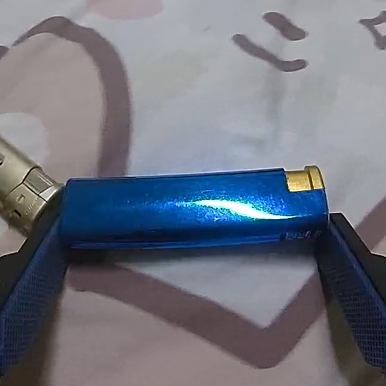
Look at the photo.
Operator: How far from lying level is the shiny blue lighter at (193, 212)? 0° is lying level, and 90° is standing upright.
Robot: 2°
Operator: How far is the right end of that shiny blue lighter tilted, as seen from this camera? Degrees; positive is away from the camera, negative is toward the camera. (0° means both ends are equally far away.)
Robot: -1
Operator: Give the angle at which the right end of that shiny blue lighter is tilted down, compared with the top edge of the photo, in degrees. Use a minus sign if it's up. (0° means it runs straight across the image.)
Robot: -2
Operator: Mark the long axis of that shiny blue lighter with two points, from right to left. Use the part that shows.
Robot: (327, 203) and (58, 213)
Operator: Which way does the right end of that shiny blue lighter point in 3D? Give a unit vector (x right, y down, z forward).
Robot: [1.00, -0.04, -0.02]
